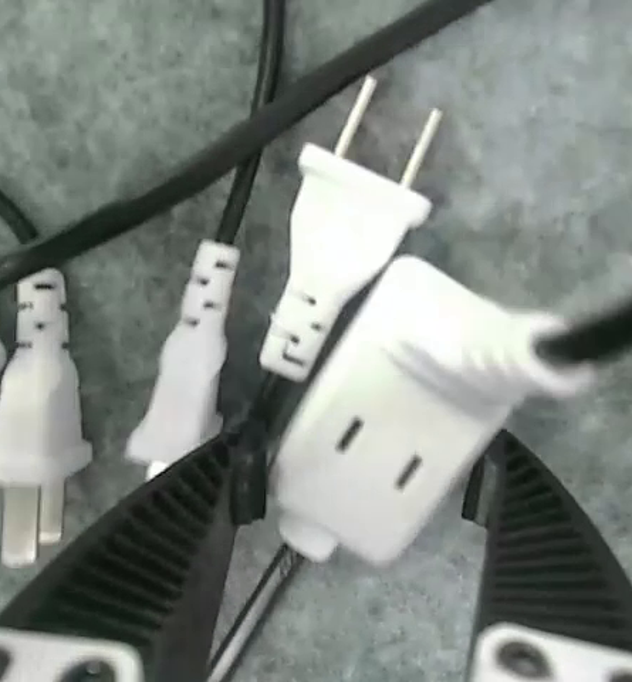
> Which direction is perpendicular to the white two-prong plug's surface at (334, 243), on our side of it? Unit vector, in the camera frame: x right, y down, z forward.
(-0.08, 0.16, -0.98)
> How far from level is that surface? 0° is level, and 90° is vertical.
2 deg
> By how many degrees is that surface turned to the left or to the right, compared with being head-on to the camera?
3 deg to the left
